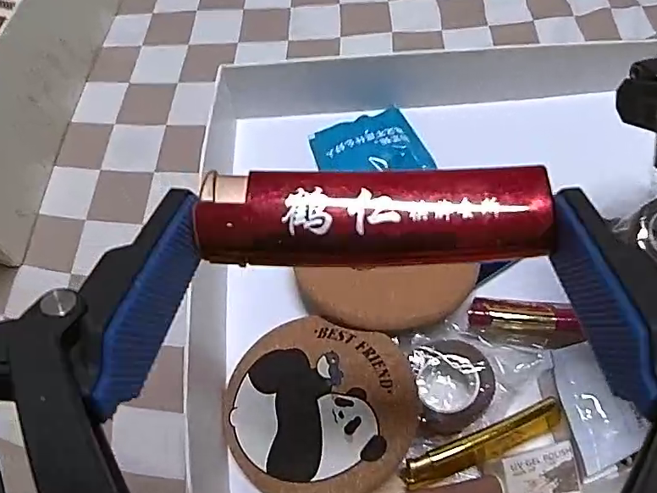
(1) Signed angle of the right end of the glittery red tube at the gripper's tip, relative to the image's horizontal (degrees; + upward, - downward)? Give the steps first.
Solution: Ends: right [555, 209]; left [193, 222]
Result: 2
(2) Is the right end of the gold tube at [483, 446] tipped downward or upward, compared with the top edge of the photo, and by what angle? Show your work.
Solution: Ends: right [562, 406]; left [401, 479]
Result: 25° up
